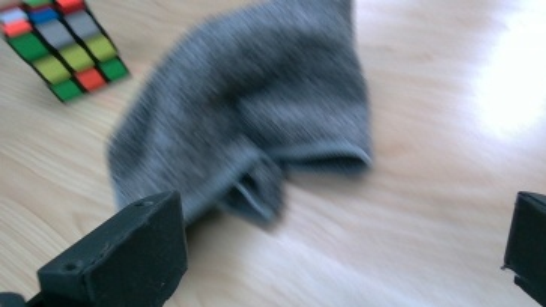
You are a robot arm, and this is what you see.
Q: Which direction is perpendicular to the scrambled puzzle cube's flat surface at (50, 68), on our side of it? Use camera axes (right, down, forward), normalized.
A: [0.51, 0.53, -0.68]
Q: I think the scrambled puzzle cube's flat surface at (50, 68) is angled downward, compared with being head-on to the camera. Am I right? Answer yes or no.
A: yes
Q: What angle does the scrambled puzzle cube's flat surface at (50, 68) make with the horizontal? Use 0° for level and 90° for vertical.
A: 88 deg
